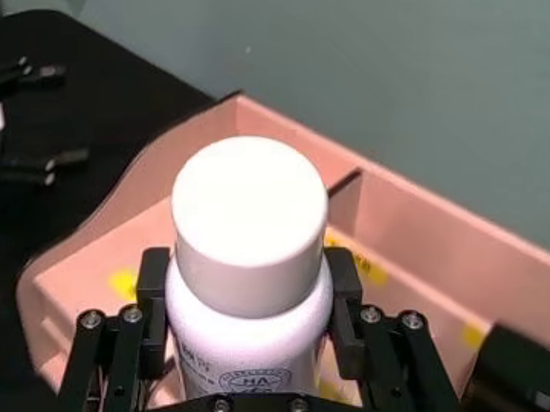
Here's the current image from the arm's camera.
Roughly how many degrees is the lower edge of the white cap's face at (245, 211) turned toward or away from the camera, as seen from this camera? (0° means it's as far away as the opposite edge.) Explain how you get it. Normal (right, down, forward): x=0.00, y=-0.62, z=-0.79
Result: toward by 38 degrees
